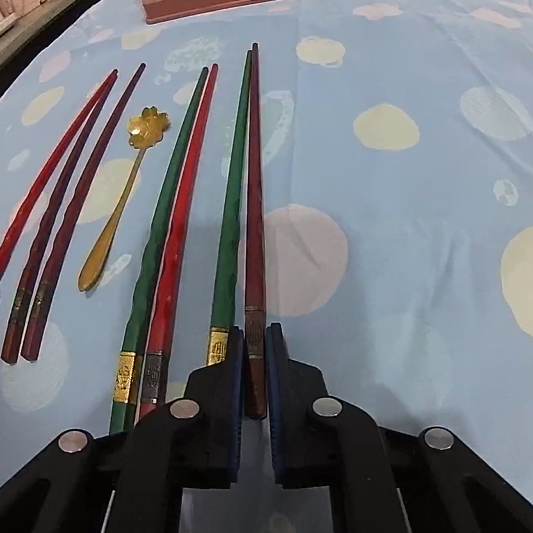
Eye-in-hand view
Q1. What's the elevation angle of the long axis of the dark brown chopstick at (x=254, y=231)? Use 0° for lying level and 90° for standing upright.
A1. 1°

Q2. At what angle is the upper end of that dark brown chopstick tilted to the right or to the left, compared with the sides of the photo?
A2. 0°

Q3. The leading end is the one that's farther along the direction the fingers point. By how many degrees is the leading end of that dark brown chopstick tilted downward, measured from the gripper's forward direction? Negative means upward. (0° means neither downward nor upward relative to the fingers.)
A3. -43

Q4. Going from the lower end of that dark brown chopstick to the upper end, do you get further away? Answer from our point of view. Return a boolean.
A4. true

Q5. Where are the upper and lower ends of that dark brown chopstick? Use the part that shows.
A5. (x=254, y=44) and (x=255, y=419)

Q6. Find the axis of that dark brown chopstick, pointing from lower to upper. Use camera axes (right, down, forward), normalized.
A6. (-0.02, -0.87, 0.49)

